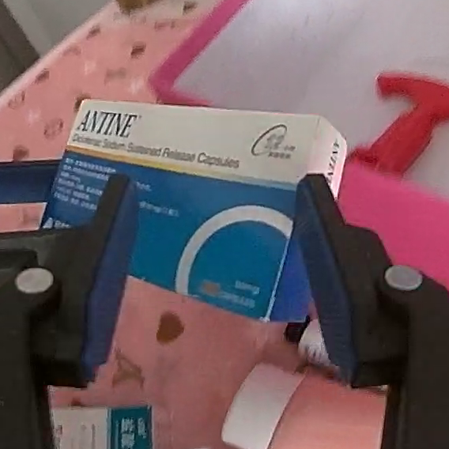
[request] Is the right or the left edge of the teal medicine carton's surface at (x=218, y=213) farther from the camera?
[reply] the left edge
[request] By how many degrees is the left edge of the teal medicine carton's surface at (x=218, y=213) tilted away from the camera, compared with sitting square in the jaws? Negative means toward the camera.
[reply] 31
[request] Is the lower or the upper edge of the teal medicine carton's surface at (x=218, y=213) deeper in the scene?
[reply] the upper edge
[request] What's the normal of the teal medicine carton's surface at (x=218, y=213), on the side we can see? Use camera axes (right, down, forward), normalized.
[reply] x=-0.49, y=-0.15, z=-0.86
